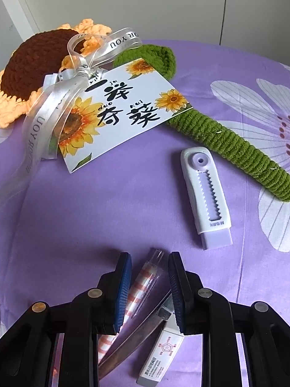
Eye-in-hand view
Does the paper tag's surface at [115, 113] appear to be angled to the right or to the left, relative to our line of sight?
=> to the left
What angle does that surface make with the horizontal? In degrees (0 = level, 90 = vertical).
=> 7°
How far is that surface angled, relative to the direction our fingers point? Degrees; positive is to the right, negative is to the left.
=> -5
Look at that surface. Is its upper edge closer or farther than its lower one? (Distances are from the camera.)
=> farther
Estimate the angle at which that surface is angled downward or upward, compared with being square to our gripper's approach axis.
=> 24° upward
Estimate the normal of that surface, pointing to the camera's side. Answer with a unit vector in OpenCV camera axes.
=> x=-0.11, y=-0.24, z=-0.97
